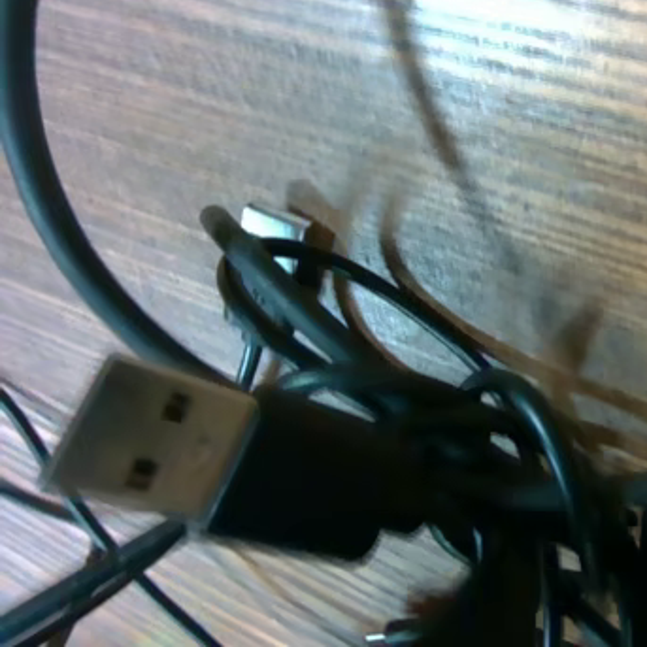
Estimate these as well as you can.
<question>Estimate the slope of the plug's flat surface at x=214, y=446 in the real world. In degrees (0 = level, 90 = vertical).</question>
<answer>58 degrees</answer>
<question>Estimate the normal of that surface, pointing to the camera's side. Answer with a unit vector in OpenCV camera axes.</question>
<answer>(0.20, 0.03, -0.98)</answer>
